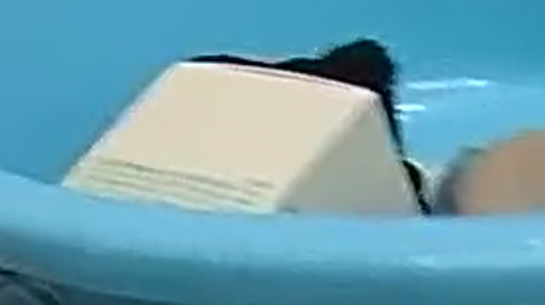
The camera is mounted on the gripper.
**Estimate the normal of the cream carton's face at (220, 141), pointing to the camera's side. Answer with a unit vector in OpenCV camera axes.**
x=-0.33, y=-0.72, z=-0.61

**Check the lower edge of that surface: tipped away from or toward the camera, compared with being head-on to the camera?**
toward the camera

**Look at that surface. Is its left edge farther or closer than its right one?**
farther

